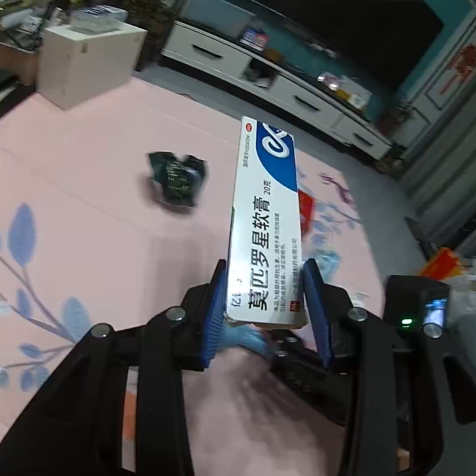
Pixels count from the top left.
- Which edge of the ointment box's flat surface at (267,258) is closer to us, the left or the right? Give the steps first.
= Normal (right, down, forward): x=0.29, y=-0.38, z=-0.88
Result: Left.
